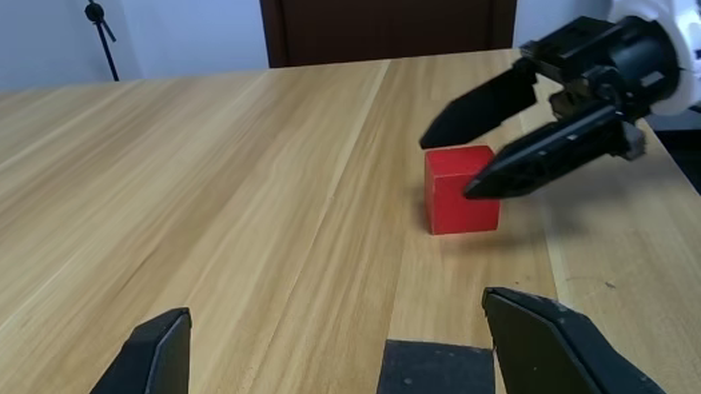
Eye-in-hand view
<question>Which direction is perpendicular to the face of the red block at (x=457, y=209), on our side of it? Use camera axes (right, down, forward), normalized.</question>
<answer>[0.03, 0.46, -0.89]</answer>
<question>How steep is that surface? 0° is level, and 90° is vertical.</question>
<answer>90 degrees</answer>
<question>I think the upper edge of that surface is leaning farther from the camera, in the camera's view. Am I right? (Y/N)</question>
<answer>N</answer>
